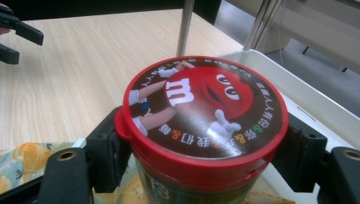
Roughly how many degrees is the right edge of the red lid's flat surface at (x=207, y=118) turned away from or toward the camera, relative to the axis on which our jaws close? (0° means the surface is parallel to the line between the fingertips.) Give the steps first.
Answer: Normal (right, down, forward): [0.05, -0.71, -0.70]
Line between the fingertips: [1.00, 0.01, 0.01]
Result: away from the camera by 2 degrees
